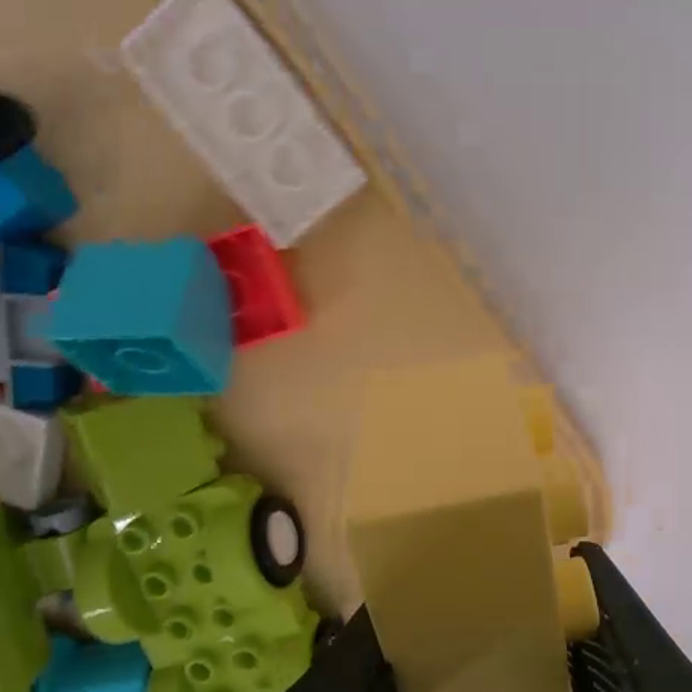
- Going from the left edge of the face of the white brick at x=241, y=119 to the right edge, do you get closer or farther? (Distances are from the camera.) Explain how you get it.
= Normal (right, down, forward): x=-0.24, y=0.21, z=-0.95
Result: closer
